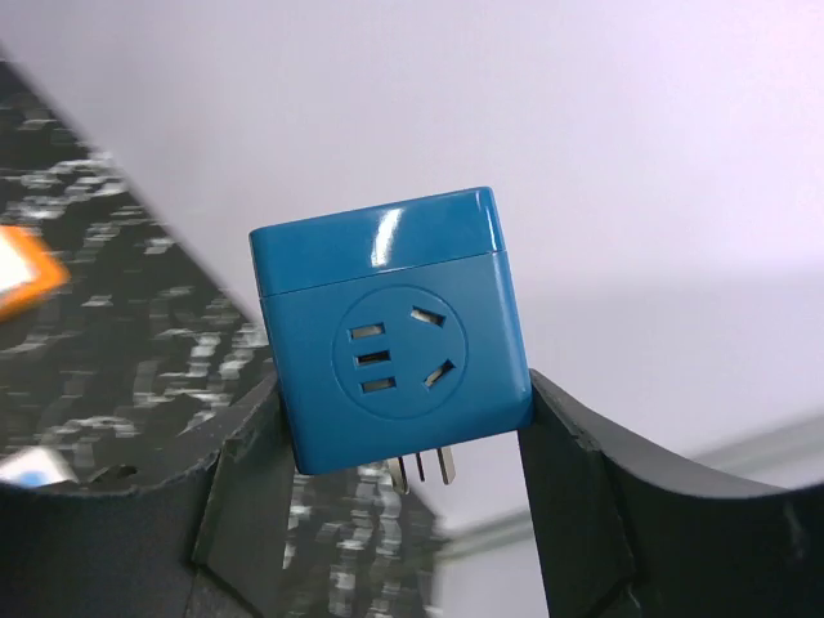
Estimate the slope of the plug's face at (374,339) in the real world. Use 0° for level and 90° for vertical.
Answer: 65°
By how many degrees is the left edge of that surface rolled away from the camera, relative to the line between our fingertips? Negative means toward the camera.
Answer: -5
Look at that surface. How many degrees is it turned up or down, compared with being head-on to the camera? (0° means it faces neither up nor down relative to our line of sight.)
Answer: Down by 4°
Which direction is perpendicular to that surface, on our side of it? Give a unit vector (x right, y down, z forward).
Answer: x=0.08, y=0.01, z=-1.00
